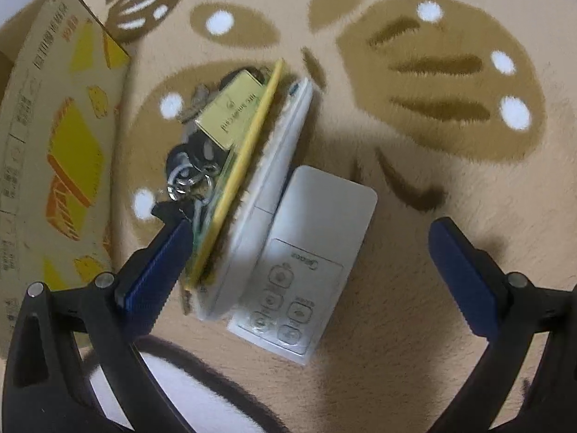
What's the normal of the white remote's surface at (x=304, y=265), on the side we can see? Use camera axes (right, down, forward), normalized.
[-0.17, -0.10, -0.98]
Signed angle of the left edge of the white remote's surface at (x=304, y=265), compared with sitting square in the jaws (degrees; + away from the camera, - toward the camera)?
6
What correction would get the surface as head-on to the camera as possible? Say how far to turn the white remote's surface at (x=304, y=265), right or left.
turn it right by 7°
